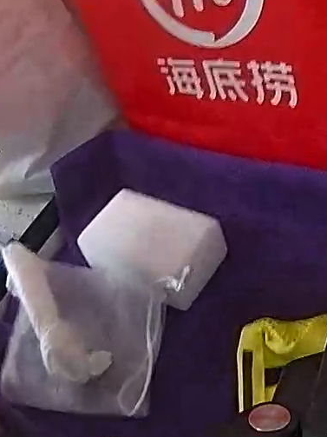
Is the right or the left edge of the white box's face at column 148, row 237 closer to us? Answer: right
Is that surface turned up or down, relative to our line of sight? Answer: up
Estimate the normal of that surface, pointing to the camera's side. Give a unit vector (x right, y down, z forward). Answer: (-0.35, -0.63, -0.69)
